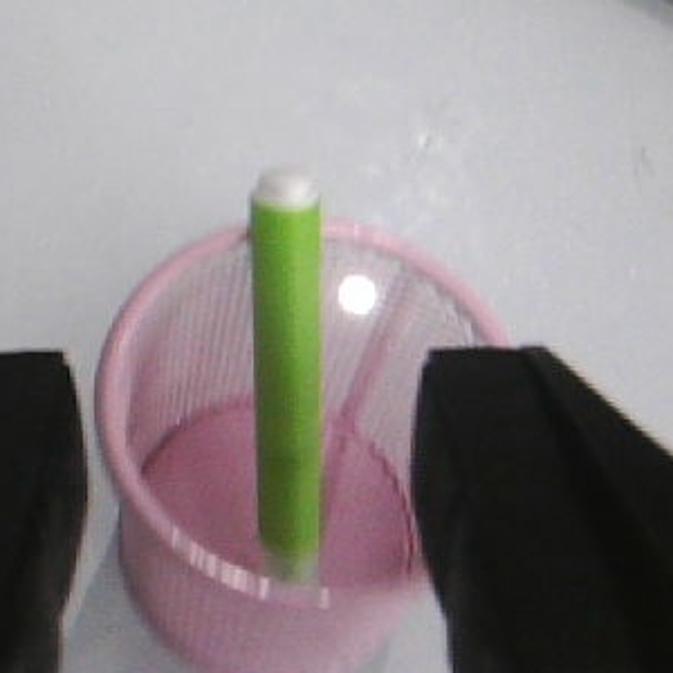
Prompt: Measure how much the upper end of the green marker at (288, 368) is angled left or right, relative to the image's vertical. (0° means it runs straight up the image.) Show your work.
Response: Ends: upper (285, 171); lower (291, 581)
Result: 1 degree left.

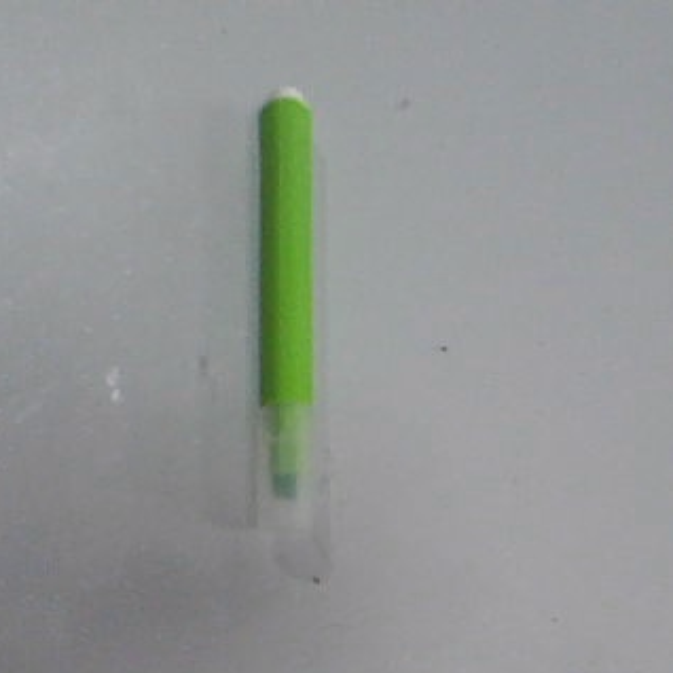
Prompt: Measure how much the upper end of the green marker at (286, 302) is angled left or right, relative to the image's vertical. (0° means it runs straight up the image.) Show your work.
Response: Ends: upper (286, 89); lower (287, 500)
Result: 0 degrees.

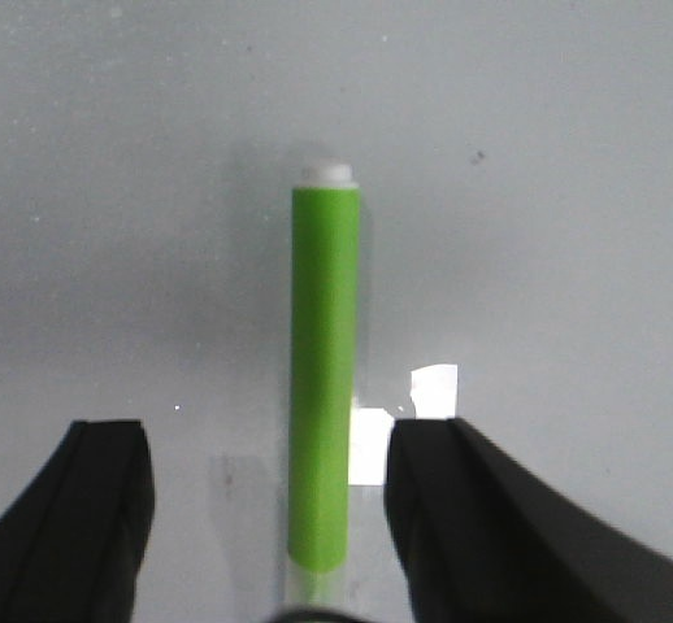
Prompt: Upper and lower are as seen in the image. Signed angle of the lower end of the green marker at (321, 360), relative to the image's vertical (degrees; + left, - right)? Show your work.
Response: Ends: lower (314, 573); upper (327, 162)
Result: 2

